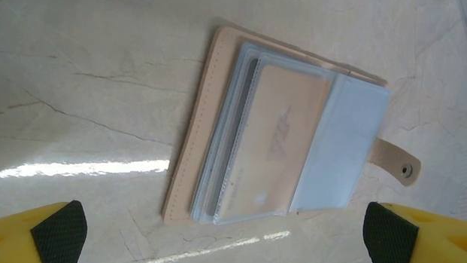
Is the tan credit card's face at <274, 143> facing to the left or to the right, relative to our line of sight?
right

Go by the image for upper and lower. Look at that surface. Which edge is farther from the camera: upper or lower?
lower

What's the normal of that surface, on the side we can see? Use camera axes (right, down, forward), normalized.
[0.54, 0.38, -0.75]

